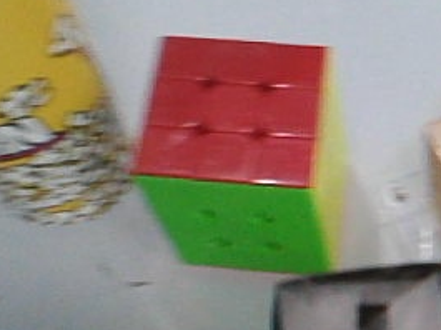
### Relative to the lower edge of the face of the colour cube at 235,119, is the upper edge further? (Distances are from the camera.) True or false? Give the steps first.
Normal (right, down, forward): x=-0.19, y=-0.57, z=-0.80
Result: true

